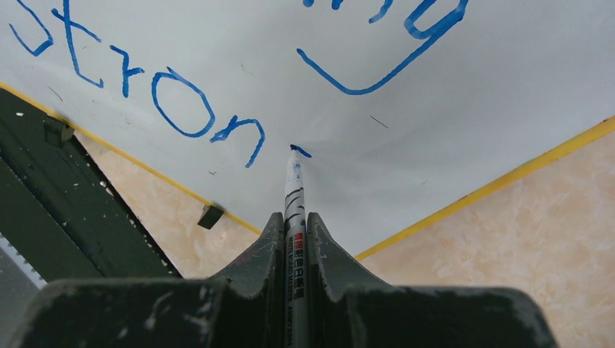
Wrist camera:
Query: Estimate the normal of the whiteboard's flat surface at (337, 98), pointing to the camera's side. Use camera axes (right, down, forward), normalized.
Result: (-0.34, 0.71, -0.62)
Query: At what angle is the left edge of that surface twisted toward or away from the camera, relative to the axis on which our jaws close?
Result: away from the camera by 20°
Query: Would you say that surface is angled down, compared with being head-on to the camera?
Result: yep
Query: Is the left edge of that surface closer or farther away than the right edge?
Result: farther away
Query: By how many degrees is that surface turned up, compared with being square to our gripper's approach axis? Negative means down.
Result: 0
